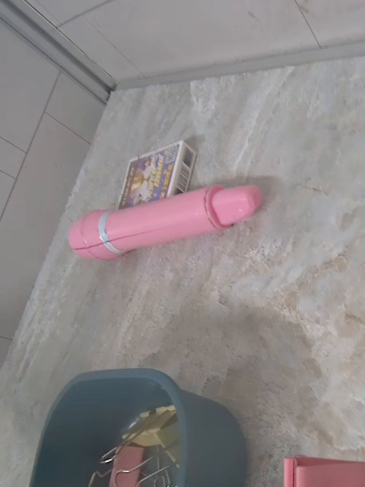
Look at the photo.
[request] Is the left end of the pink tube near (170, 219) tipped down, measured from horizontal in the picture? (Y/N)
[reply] Y
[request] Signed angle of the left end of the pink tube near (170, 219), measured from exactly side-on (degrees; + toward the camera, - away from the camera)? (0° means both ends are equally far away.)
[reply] -49
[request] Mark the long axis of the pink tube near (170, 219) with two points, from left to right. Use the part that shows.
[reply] (69, 243) and (262, 196)
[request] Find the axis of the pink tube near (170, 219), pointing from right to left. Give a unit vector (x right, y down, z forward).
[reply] [-0.69, 0.14, 0.71]
